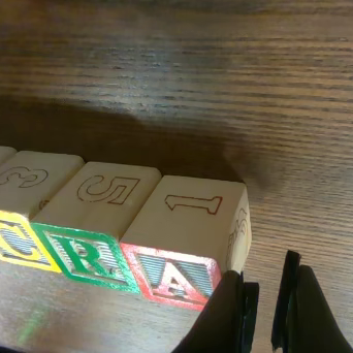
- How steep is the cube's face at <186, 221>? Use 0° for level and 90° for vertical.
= 89 degrees
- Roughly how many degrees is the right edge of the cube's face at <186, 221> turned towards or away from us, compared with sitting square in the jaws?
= towards by 3 degrees
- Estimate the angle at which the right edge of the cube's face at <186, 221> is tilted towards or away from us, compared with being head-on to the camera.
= towards by 14 degrees
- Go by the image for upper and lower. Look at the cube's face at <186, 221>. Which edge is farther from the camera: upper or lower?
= upper
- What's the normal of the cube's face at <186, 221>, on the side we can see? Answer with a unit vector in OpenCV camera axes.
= (-0.19, -0.75, -0.64)
